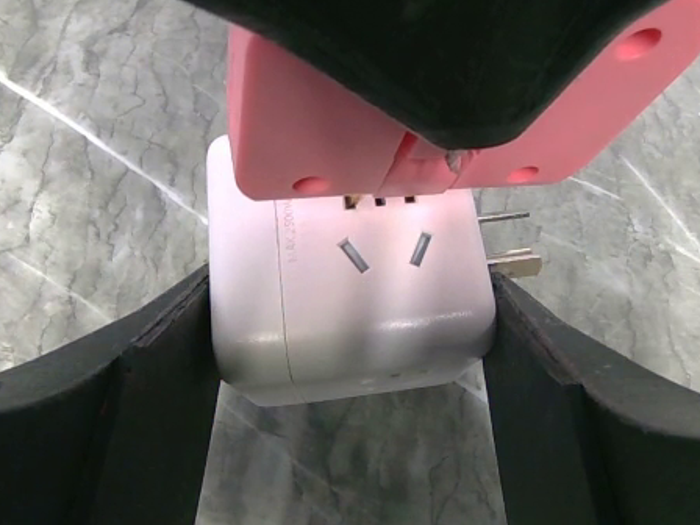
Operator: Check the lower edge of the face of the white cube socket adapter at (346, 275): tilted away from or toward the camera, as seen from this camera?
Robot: toward
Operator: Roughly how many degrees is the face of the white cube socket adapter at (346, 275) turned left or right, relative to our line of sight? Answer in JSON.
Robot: {"direction": "right", "degrees": 1}
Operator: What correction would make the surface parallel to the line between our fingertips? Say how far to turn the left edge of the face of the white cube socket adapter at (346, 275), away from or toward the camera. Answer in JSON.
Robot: {"turn": "away", "degrees": 4}
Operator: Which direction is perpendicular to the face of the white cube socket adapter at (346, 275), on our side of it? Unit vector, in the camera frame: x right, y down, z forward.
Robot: (0.02, -0.31, -0.95)
